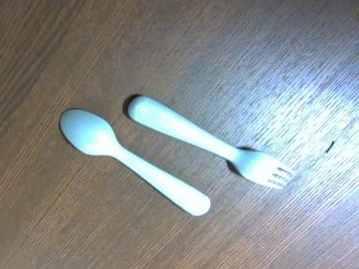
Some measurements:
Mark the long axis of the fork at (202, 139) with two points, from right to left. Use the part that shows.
(288, 181) and (129, 103)

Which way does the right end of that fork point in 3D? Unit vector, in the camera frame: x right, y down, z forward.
[0.82, 0.45, 0.35]

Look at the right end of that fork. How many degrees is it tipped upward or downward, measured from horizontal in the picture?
Down by 26°

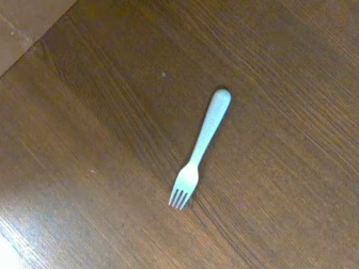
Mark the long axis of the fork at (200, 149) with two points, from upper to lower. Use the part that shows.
(225, 89) and (175, 208)

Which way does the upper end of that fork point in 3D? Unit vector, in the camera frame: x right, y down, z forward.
[0.39, -0.91, 0.14]

